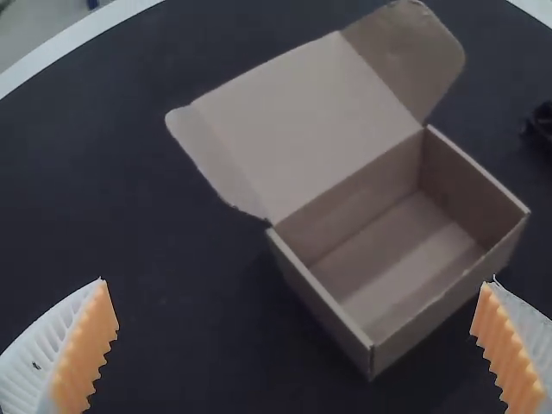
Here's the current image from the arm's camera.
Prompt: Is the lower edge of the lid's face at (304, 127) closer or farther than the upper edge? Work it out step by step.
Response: Normal (right, down, forward): [0.04, -0.29, -0.96]
Result: closer

